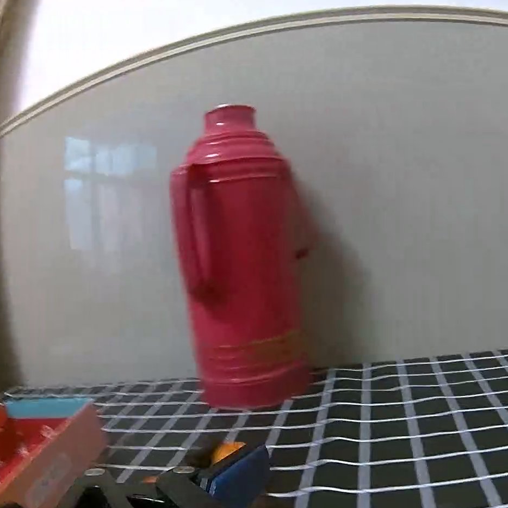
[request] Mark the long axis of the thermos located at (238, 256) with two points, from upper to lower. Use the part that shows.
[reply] (233, 104) and (259, 409)
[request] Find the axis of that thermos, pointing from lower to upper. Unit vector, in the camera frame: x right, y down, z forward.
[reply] [-0.10, -0.99, -0.03]
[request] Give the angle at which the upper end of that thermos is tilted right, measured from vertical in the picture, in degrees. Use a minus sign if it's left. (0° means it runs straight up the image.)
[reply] -5
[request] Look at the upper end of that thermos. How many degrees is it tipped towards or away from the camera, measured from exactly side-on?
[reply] towards by 2°
